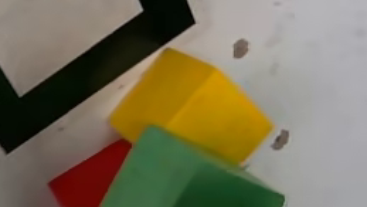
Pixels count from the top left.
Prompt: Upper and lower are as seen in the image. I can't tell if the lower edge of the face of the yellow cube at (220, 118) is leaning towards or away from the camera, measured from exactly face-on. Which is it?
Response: away from the camera

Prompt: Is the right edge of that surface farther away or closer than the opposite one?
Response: farther away

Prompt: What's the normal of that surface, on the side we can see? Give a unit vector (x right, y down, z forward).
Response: [0.52, 0.19, -0.83]

